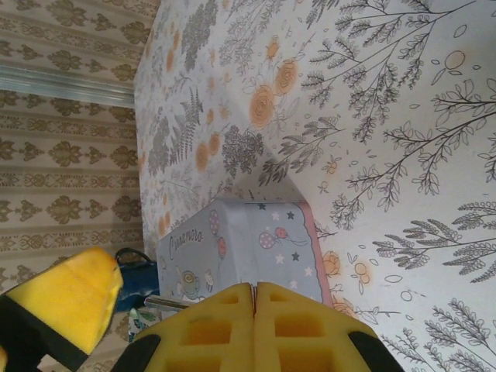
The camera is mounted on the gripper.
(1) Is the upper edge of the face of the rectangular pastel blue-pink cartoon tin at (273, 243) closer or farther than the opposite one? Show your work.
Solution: Normal (right, down, forward): [0.53, -0.34, -0.78]
Result: farther
